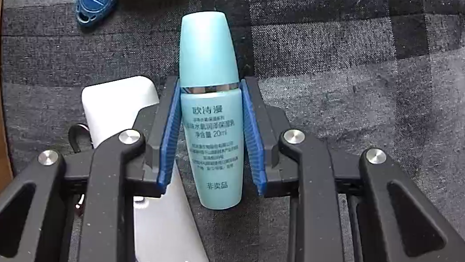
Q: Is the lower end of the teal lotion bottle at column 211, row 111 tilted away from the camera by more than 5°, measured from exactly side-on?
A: Yes
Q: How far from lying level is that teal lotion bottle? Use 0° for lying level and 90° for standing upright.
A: 3°
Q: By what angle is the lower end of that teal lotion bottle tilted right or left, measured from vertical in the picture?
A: Right by 5°
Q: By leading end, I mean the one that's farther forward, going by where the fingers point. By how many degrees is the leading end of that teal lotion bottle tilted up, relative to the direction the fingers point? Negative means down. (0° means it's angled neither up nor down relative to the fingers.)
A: 68
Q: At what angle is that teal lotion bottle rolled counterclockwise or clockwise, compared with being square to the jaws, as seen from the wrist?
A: Counterclockwise by 6°
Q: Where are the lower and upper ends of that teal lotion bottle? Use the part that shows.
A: column 221, row 209 and column 202, row 12
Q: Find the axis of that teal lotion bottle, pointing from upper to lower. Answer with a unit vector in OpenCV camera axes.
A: (0.08, 0.95, 0.29)
